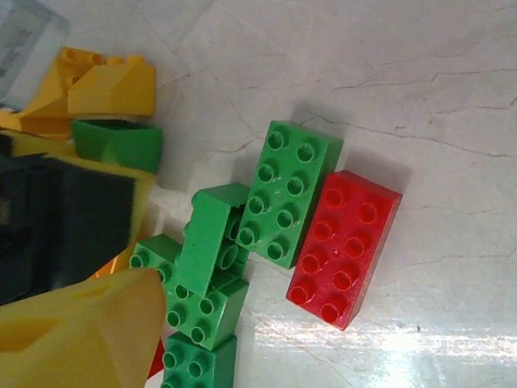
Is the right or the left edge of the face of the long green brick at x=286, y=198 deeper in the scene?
The left edge.

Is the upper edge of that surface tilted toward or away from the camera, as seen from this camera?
Toward the camera.

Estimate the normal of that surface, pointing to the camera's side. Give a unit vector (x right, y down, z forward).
(-0.50, 0.14, -0.85)

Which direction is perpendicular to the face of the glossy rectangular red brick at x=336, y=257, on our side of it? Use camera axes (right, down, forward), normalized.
(-0.49, 0.12, -0.86)

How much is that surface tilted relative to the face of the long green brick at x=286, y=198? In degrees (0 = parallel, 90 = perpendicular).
2 degrees.

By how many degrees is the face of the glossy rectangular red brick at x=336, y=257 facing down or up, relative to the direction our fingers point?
Up by 27 degrees.

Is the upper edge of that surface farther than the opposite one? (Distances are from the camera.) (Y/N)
N

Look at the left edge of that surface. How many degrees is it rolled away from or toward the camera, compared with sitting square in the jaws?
Away from the camera by 17 degrees.

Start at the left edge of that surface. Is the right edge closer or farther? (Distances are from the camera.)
Closer.

